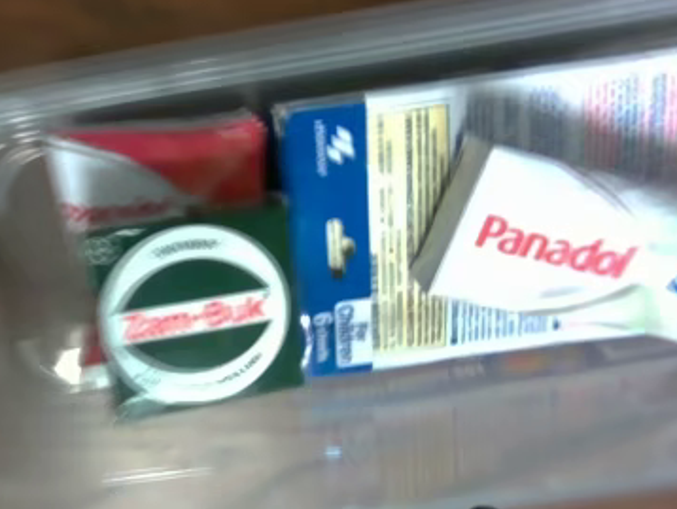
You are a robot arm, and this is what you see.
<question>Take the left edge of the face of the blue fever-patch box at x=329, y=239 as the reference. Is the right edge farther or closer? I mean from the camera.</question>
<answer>farther</answer>
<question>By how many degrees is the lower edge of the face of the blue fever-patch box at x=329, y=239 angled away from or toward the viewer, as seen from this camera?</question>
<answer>away by 12 degrees</answer>
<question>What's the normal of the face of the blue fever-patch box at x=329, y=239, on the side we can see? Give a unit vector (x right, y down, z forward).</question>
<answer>(0.28, 0.22, -0.94)</answer>
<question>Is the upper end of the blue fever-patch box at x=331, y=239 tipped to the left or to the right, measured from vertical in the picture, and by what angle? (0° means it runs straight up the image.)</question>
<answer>left by 5 degrees</answer>
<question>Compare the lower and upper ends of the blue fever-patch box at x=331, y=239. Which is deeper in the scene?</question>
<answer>lower</answer>
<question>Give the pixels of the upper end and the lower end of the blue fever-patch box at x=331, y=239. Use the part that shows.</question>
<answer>x=318, y=99 and x=343, y=374</answer>
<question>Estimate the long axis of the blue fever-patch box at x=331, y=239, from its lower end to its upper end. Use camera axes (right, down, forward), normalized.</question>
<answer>(-0.09, -0.96, -0.25)</answer>
